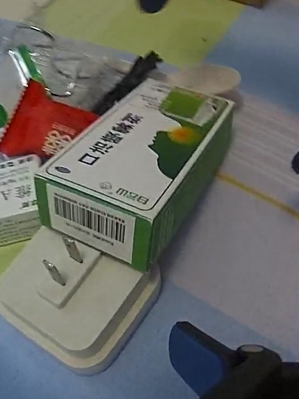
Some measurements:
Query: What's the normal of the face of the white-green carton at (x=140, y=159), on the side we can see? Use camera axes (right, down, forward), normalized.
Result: (0.10, -0.75, -0.65)
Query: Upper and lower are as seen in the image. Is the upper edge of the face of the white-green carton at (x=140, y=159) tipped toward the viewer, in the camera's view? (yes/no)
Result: No
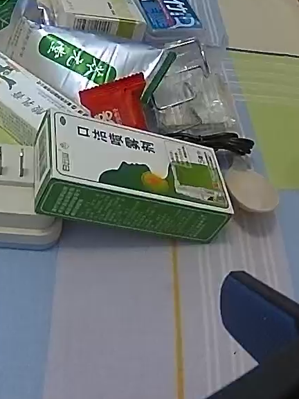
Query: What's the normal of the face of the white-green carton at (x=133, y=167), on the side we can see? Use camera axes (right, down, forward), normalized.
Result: (0.44, -0.60, -0.66)
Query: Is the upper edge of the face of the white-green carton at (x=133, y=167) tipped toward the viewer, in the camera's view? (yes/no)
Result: No
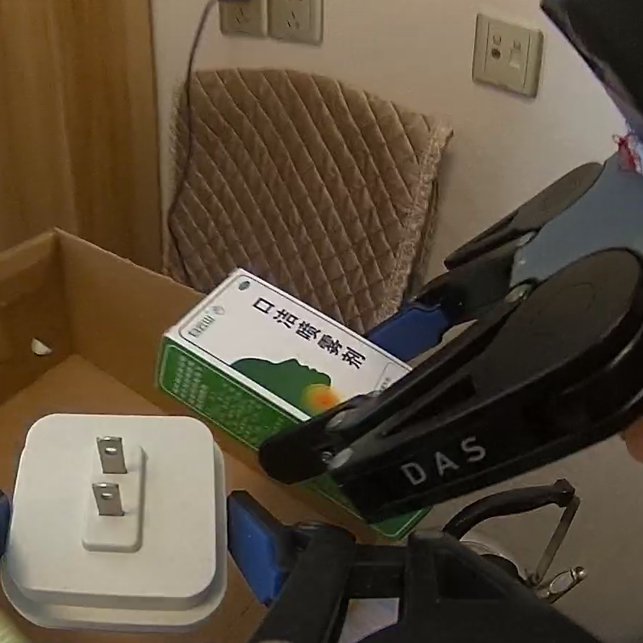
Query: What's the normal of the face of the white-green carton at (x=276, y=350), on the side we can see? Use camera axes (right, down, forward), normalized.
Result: (0.30, -0.70, -0.64)
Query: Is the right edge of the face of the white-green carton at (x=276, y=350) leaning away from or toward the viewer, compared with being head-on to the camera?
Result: Away from the viewer
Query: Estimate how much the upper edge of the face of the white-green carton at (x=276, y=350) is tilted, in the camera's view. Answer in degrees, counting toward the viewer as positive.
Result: -43
